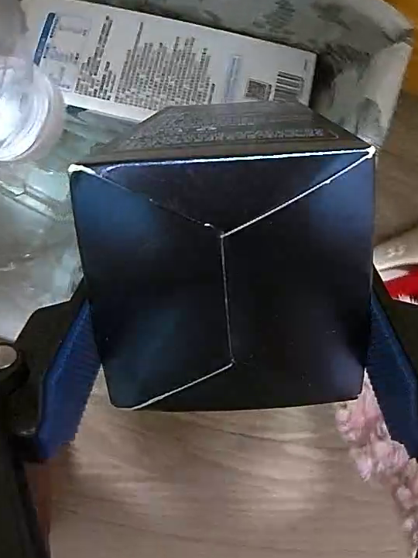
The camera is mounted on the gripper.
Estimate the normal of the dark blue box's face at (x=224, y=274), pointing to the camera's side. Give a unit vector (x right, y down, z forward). (-0.04, 0.42, -0.91)
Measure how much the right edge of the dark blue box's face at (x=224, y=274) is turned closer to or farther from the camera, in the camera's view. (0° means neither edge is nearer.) 1 degree closer.
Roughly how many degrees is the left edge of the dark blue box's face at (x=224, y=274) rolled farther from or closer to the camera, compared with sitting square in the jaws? 0 degrees.
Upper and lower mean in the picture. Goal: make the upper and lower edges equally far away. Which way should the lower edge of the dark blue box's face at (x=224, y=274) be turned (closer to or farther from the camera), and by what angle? Turn it 24 degrees closer to the camera.
